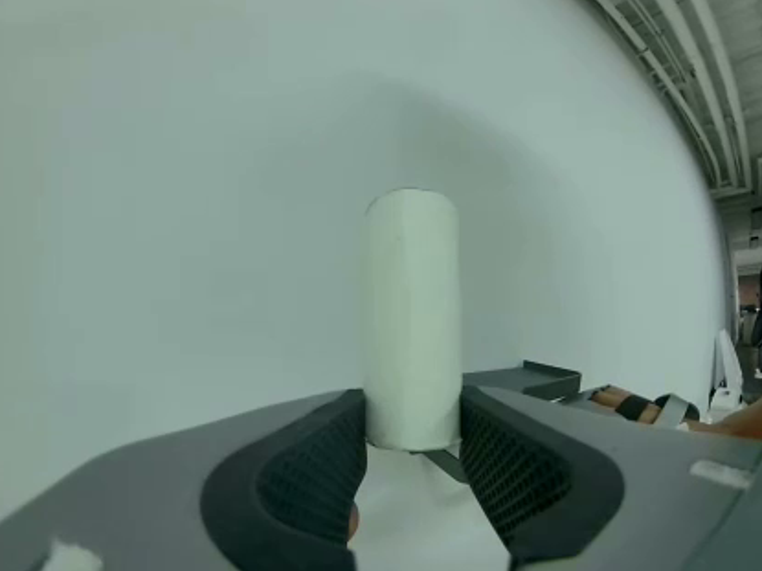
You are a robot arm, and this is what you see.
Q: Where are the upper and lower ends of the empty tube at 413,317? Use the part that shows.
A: 412,189 and 415,453
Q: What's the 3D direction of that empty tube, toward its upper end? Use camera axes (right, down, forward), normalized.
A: x=0.01, y=-0.99, z=0.12
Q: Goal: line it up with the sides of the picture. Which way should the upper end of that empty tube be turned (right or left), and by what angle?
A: turn it right by 1 degree
